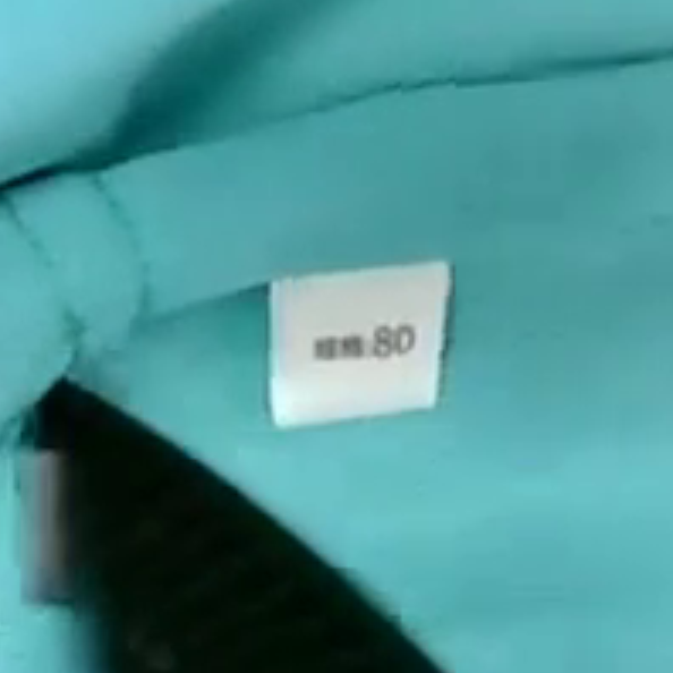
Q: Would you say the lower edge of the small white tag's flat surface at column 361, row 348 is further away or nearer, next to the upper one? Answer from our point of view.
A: Further away
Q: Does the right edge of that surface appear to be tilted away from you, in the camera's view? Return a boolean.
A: True
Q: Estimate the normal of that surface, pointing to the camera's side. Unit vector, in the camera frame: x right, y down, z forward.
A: [0.24, 0.48, -0.85]
